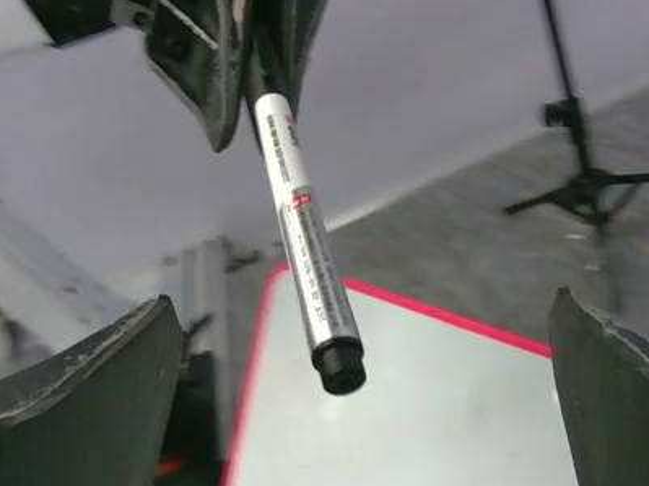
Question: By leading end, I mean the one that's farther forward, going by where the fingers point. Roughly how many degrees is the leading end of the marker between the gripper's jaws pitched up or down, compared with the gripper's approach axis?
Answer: 10° down

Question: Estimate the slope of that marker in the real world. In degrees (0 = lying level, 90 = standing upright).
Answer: 6°

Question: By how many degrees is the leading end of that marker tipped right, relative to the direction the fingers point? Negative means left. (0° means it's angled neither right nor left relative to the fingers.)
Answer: -15

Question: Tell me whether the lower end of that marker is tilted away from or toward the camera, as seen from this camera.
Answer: toward

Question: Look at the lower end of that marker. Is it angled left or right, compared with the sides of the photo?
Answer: right

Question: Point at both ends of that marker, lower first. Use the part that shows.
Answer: x=349, y=393 and x=264, y=95

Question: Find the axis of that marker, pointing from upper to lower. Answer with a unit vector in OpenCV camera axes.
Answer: x=0.20, y=0.65, z=-0.73

